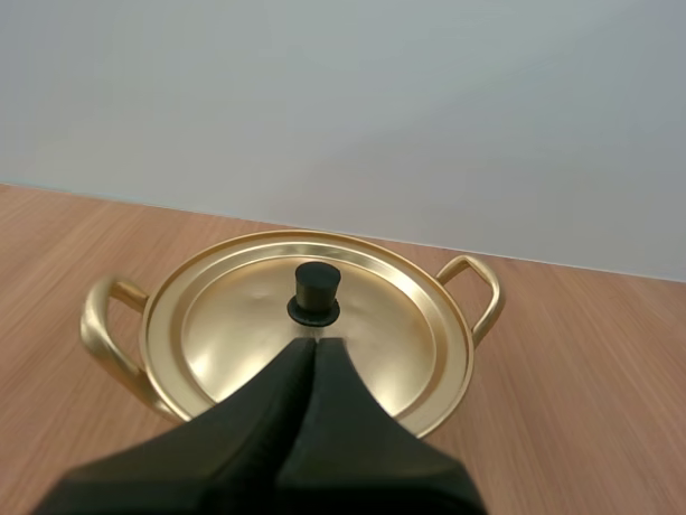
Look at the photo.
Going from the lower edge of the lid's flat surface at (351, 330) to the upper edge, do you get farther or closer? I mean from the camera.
farther
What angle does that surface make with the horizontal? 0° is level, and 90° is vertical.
2 degrees
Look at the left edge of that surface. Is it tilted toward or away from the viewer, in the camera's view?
toward
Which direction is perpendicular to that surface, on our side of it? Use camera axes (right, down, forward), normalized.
[0.18, -0.83, -0.53]
